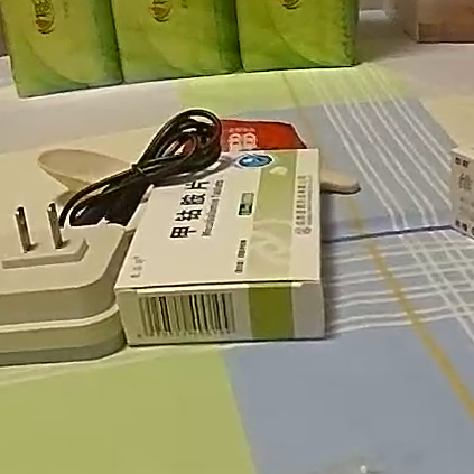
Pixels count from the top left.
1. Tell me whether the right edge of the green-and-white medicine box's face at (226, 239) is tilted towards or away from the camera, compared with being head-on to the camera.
Towards.
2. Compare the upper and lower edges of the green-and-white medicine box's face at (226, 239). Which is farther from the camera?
Upper.
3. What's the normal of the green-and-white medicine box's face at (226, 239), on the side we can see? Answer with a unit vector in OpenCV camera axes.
x=-0.09, y=-0.88, z=-0.47
